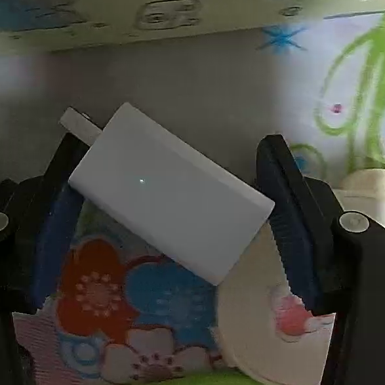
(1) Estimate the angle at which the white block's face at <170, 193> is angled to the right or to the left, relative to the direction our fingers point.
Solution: 2 deg left
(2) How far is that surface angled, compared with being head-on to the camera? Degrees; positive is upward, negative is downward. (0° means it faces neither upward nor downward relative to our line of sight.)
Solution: -5
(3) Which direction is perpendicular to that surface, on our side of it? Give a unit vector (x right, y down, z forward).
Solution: (0.02, 0.08, -1.00)
